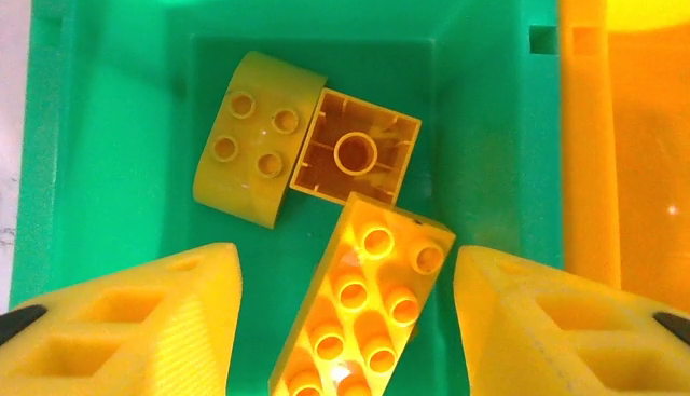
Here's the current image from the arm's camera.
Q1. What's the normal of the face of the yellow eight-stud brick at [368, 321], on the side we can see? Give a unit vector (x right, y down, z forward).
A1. (0.04, 0.15, -0.99)

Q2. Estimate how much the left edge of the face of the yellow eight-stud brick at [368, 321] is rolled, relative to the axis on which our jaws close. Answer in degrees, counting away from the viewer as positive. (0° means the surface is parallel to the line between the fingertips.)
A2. -3

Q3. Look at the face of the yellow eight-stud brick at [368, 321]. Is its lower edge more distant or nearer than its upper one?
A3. more distant

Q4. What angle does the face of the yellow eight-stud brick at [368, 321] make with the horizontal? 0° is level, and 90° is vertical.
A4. 5 deg

